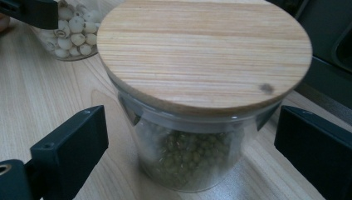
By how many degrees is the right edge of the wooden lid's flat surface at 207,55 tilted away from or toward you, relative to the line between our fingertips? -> 0 degrees
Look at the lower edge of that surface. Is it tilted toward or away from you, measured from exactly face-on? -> toward me
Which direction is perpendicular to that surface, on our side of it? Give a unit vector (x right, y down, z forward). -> [0.00, -0.60, -0.80]
